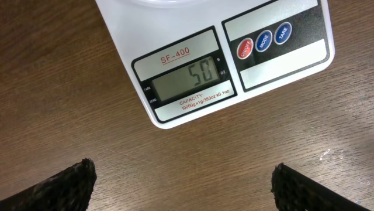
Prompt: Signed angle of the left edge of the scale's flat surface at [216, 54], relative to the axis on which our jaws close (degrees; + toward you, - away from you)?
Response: -1

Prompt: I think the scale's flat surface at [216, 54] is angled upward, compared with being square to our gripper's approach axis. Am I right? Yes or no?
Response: yes

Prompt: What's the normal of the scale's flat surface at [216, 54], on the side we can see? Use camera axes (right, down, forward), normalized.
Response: (-0.01, 0.27, -0.96)

